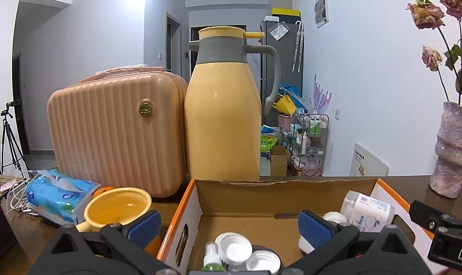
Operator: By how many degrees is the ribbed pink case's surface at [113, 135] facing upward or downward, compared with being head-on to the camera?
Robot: down by 17 degrees
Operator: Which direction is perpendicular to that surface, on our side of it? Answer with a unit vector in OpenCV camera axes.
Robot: (-0.01, 0.26, -0.96)
